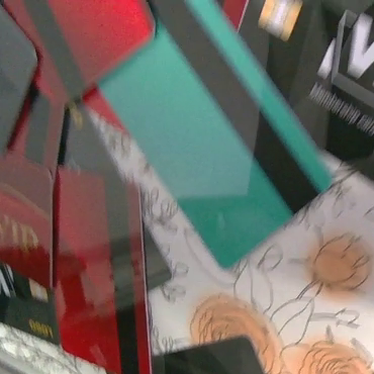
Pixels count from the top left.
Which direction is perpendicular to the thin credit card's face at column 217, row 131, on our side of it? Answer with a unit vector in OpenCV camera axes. [-0.68, 0.15, -0.72]
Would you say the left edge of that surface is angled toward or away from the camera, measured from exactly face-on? away
